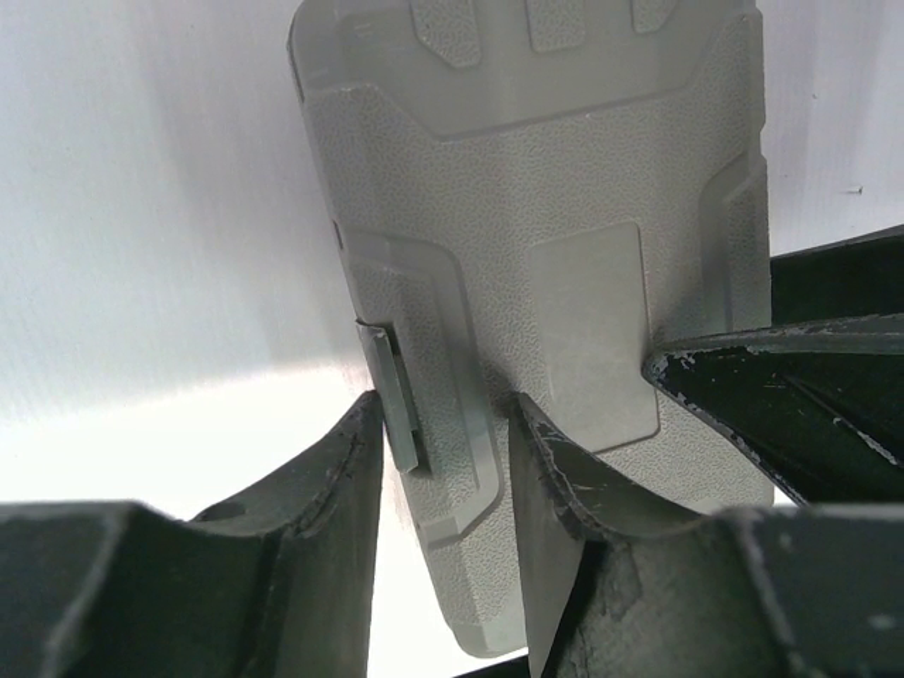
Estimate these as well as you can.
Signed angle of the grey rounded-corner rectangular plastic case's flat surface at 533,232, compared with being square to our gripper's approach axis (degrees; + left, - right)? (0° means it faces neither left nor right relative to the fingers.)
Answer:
-15
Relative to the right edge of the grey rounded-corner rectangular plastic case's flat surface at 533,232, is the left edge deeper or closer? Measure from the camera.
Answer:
closer
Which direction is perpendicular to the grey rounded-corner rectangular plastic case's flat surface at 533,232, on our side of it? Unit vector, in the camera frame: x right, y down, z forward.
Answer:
[0.22, 0.26, -0.94]
